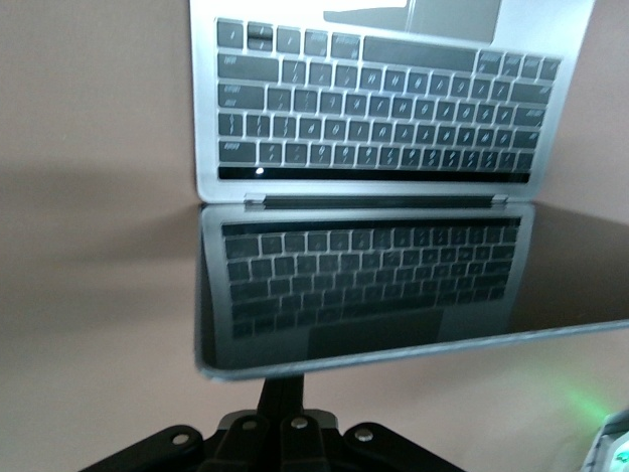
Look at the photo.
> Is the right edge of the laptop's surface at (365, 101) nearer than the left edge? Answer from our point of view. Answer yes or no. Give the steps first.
Normal (right, down, forward): x=0.27, y=0.36, z=-0.89
Result: No.
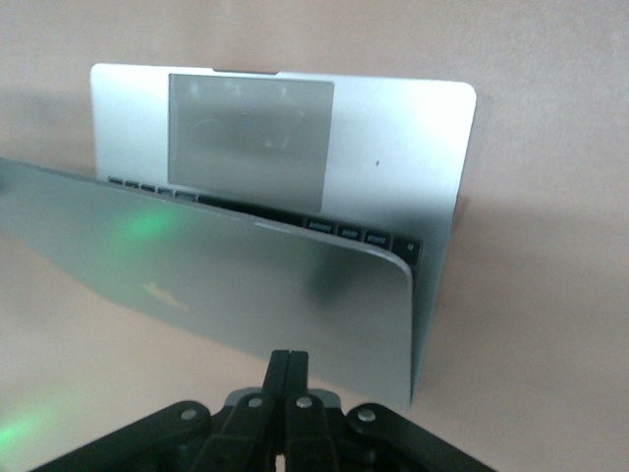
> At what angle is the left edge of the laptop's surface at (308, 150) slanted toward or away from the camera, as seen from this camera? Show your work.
Normal (right, down, forward): x=-0.41, y=0.19, z=-0.89
Result: Away from the camera by 25 degrees.
